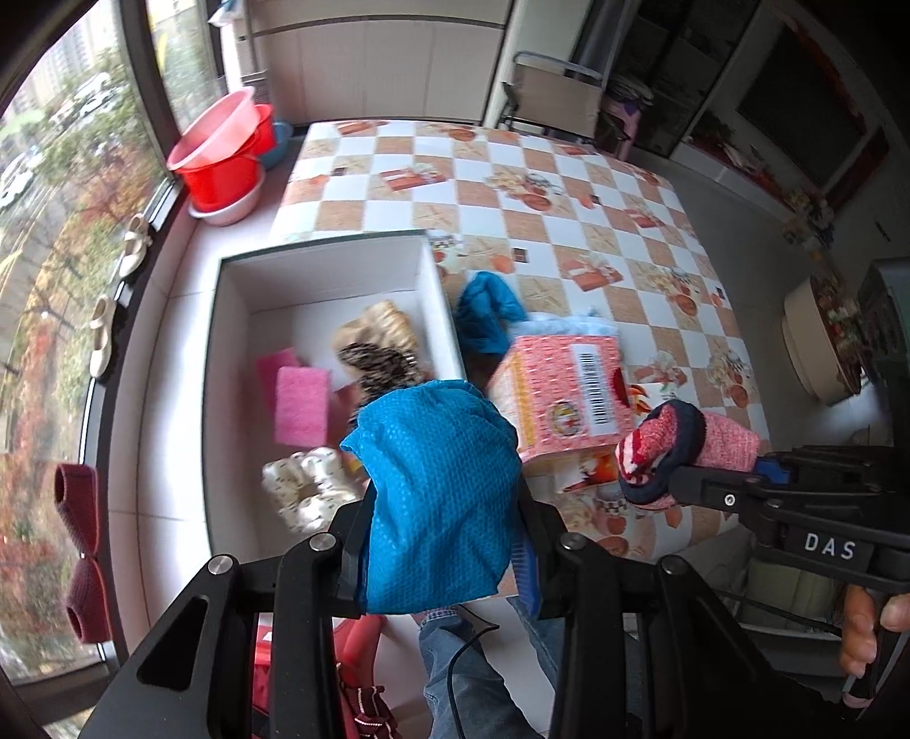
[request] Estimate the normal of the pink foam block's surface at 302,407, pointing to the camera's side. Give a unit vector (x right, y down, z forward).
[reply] (0.24, -0.15, -0.96)
